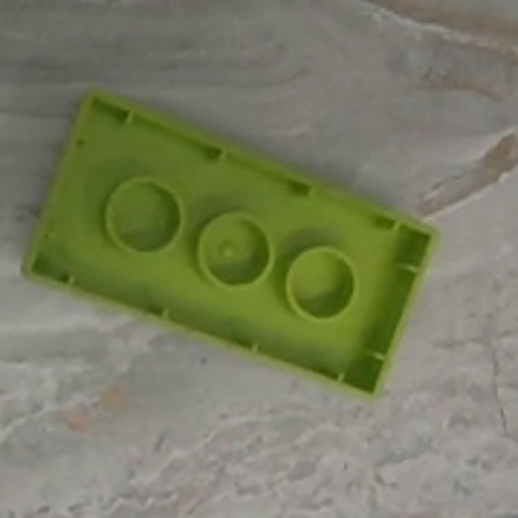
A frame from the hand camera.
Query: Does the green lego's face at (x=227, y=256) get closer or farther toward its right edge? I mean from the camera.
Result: Farther.
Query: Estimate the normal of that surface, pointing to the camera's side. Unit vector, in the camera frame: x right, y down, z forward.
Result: (0.21, 0.07, -0.98)
